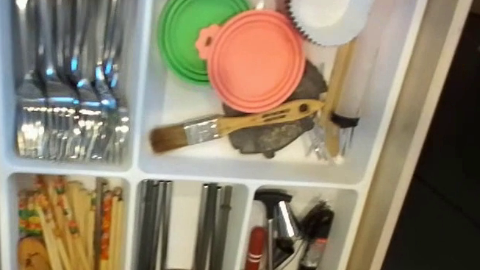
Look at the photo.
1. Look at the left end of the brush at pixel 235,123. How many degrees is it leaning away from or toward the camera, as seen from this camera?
Toward the camera by 6 deg
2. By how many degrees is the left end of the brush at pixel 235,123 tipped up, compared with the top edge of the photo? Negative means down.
-12
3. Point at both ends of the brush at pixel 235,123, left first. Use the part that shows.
150,142 and 323,105
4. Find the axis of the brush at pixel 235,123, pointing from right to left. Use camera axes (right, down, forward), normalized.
(-0.98, 0.20, -0.10)
